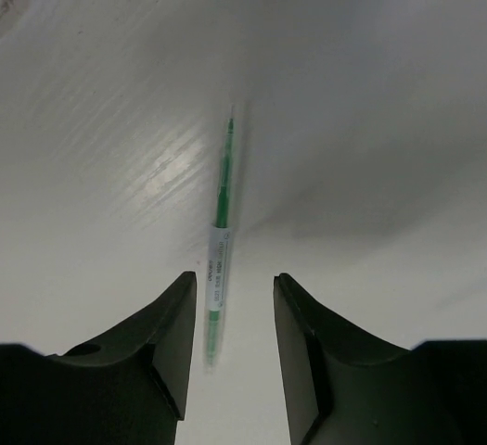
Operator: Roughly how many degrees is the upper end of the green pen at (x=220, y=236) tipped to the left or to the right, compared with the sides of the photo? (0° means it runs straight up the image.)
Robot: Right by 4°
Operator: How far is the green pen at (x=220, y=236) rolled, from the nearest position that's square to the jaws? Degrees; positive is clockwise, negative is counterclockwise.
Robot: 5
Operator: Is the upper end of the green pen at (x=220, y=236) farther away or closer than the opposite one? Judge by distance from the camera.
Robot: Closer
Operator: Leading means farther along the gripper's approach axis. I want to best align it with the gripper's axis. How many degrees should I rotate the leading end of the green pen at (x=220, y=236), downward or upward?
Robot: Turn it down by 71°
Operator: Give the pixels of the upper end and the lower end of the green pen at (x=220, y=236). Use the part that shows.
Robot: (x=230, y=106) and (x=211, y=367)
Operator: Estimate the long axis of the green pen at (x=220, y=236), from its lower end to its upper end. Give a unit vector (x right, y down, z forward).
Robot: [0.09, -0.87, -0.49]
